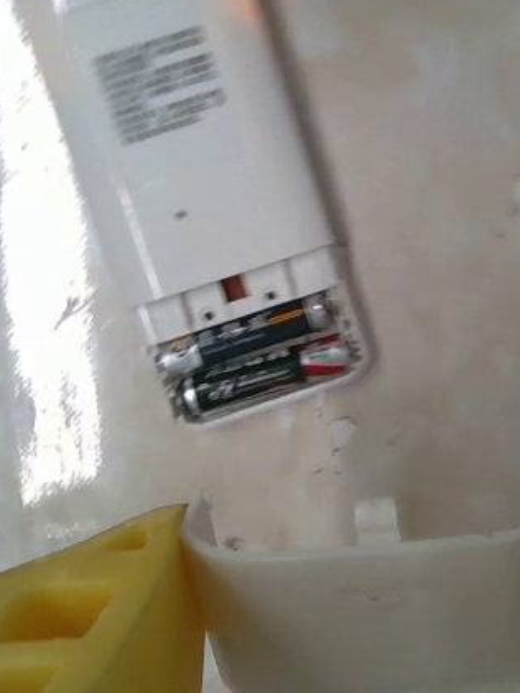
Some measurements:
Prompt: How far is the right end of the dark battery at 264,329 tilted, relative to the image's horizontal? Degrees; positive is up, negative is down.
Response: 19

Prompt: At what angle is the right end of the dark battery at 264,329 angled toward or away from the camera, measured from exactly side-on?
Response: 4° toward.

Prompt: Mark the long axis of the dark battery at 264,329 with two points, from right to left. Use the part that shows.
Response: 328,308 and 198,352

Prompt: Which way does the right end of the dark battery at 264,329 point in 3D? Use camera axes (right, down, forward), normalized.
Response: x=0.94, y=-0.32, z=-0.08

